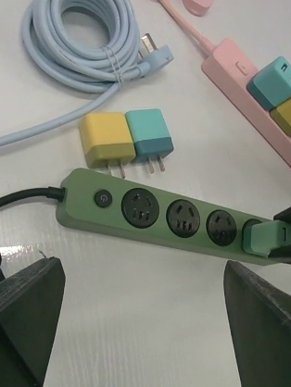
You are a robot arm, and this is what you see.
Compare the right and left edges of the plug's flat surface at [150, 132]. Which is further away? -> The right edge.
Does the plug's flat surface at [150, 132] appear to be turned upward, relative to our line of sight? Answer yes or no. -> Yes.
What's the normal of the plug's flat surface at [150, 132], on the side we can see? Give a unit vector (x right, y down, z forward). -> [0.41, -0.31, -0.86]
